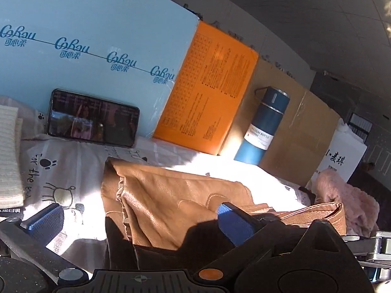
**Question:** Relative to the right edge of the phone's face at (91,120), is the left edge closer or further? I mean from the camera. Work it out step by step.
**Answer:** Normal (right, down, forward): [0.72, 0.10, -0.68]
Result: closer

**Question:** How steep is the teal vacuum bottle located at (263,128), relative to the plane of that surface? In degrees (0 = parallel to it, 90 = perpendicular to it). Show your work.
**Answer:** Ends: upper (279,89); lower (245,165)
Axis, lower to upper (right, down, forward): [0.38, -0.88, -0.27]
Other normal: [0.72, 0.10, -0.68]
Result: 22°

